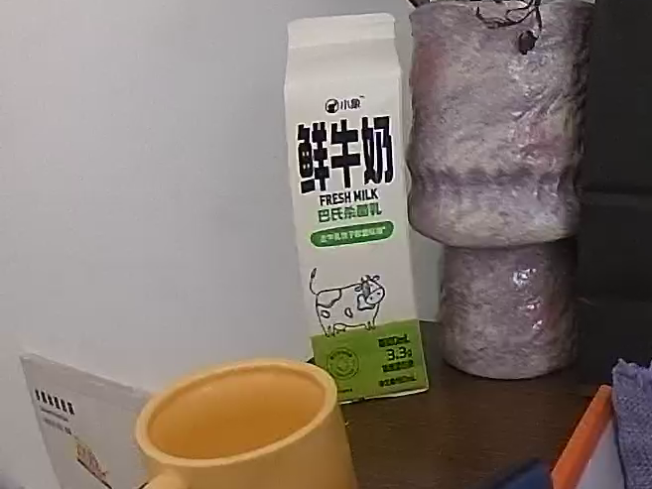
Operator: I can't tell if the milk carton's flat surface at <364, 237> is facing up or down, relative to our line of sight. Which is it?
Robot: Down.
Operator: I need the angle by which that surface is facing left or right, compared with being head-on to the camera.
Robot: 3 deg right.
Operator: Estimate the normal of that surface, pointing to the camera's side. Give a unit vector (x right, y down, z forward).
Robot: [0.01, 0.22, -0.98]
